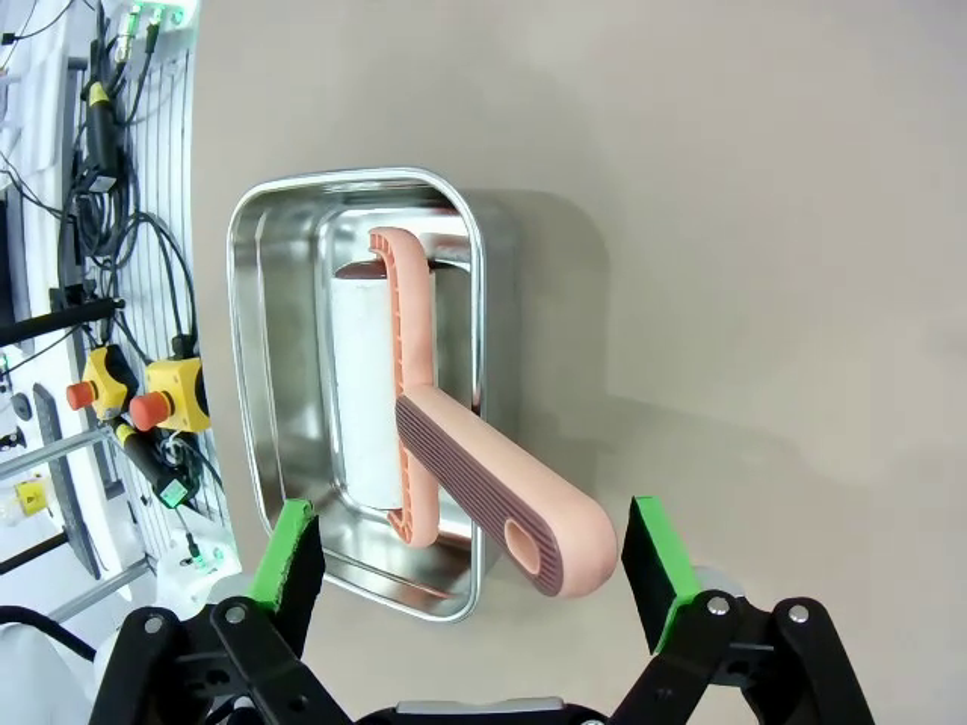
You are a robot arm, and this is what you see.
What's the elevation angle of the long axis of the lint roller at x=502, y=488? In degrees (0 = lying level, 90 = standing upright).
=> 36°.
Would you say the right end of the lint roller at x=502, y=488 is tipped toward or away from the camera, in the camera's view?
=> Toward.
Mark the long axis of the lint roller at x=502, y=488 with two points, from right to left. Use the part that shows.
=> x=603, y=583 and x=404, y=391
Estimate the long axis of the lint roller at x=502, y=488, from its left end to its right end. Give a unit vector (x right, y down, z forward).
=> (0.46, 0.29, -0.84)
